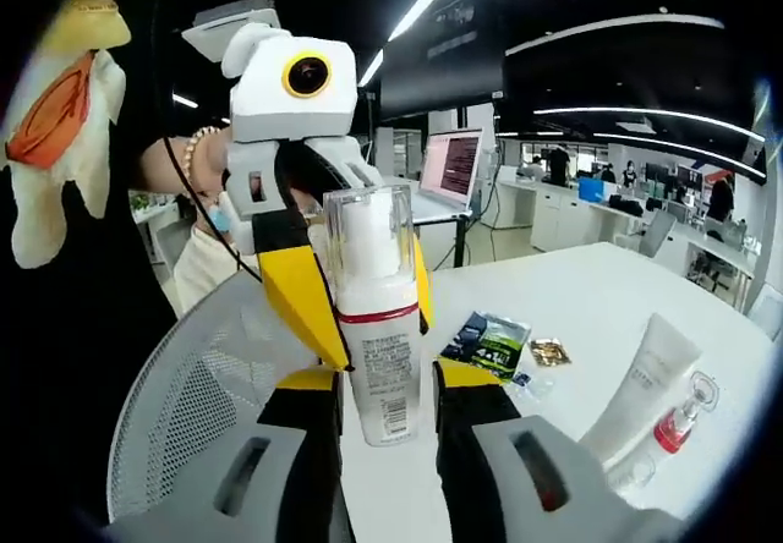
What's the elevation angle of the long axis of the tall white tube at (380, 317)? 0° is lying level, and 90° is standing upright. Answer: 82°
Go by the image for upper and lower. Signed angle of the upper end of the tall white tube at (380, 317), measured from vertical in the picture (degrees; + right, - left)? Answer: -4
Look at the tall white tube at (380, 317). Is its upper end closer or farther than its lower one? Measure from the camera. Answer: Closer
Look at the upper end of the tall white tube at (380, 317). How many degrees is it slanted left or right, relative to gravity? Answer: 1° left
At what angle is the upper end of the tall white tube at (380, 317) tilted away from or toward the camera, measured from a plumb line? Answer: 8° away
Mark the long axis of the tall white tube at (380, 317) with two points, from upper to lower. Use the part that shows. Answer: (372, 188) and (390, 445)
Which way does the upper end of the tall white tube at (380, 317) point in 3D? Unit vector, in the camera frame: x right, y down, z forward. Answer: x=-0.05, y=-0.96, z=-0.27
